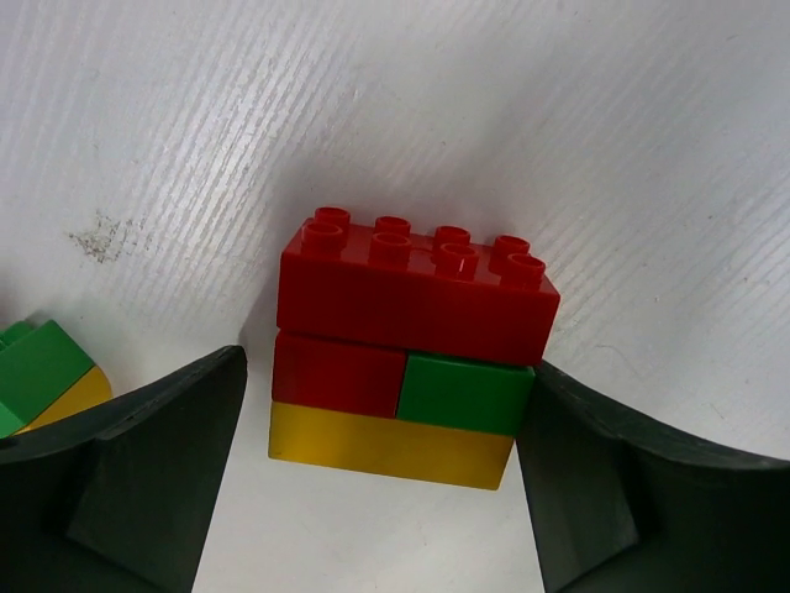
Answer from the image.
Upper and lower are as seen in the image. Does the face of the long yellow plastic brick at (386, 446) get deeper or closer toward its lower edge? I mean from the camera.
deeper
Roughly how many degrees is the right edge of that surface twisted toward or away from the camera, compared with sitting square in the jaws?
0 degrees
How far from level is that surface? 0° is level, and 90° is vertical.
1 degree
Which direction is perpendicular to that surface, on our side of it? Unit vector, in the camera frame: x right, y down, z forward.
[0.00, 0.41, -0.91]
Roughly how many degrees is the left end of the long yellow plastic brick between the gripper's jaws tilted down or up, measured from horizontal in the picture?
8 degrees up
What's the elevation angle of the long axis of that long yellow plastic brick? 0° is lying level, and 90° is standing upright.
1 degree
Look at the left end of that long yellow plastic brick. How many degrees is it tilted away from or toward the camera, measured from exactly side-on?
6 degrees toward the camera
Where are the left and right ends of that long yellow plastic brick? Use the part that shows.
(266, 430) and (510, 466)
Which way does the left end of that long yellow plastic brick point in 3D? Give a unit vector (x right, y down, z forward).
[-0.98, -0.17, -0.07]
